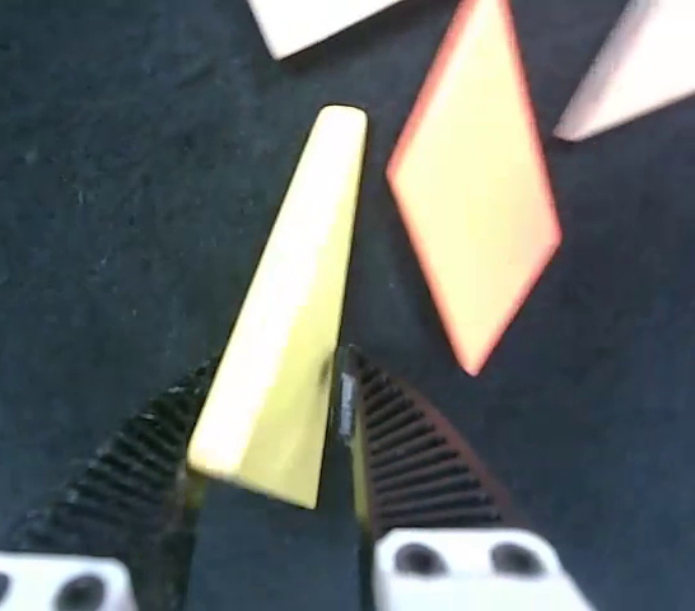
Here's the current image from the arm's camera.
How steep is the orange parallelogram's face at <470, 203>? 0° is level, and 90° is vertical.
7°.
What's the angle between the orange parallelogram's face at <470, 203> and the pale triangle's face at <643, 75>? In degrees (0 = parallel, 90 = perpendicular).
7°.
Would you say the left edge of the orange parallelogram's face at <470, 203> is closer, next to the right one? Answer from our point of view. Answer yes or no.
Yes.
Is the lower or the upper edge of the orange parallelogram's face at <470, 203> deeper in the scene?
Lower.
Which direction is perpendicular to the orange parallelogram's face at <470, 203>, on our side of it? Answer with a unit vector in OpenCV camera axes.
(0.27, 0.39, -0.88)
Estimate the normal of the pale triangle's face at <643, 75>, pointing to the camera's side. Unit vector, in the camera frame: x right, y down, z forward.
(0.15, 0.44, -0.89)
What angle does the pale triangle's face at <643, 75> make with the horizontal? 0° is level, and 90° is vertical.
1°.
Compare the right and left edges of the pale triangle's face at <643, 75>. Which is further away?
Right.
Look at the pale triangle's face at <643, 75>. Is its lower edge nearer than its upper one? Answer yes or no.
No.
